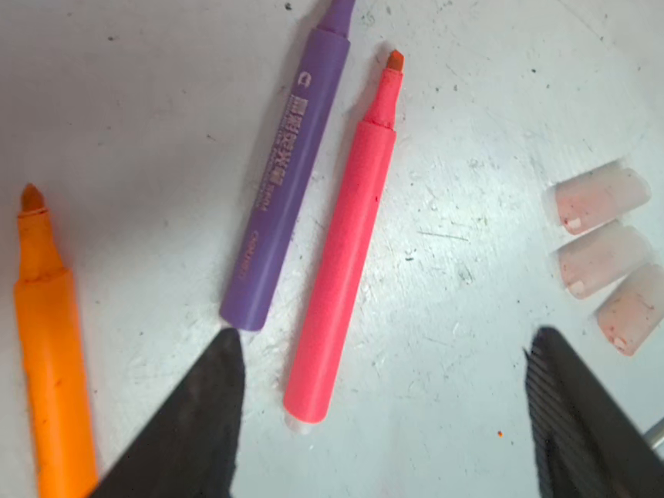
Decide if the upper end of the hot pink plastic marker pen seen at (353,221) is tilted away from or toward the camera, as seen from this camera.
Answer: Toward the camera
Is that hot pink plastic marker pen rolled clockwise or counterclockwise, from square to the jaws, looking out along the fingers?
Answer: Clockwise
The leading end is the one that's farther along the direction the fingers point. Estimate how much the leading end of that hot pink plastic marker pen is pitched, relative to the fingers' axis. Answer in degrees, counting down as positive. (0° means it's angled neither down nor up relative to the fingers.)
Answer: -57
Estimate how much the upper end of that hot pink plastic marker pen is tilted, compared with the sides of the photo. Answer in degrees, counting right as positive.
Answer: 14
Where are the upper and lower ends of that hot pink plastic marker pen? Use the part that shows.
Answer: (396,52) and (301,424)
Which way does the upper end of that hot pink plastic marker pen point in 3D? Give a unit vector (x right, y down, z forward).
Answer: [0.26, -0.94, -0.22]
